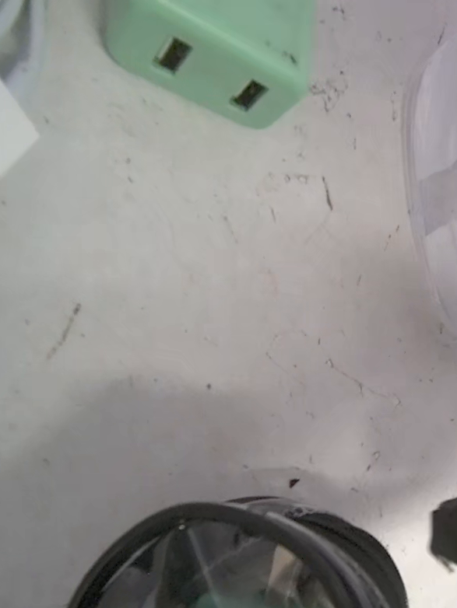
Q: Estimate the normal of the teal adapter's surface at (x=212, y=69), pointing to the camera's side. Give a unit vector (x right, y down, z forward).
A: (-0.09, 0.97, -0.23)
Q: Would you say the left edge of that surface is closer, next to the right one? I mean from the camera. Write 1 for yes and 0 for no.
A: 0
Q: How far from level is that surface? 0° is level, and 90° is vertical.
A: 89°
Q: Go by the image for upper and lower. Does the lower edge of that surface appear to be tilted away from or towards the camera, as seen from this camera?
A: away
